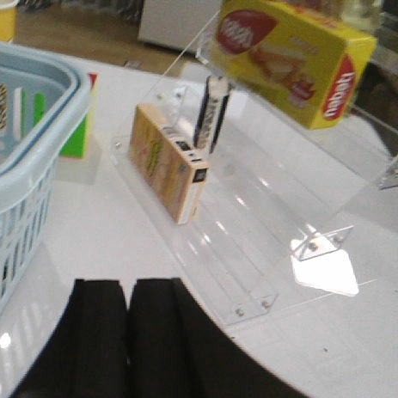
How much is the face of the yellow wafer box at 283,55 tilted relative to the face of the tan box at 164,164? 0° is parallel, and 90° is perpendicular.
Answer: 2°
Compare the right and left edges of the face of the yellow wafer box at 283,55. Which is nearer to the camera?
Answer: right
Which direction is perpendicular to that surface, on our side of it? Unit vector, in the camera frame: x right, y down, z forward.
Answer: (-0.82, 0.15, -0.55)
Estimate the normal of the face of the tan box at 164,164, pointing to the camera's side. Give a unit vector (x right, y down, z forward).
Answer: (-0.82, 0.11, -0.56)
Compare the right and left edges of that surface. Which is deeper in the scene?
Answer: left
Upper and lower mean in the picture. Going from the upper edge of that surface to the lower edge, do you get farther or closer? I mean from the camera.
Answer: farther
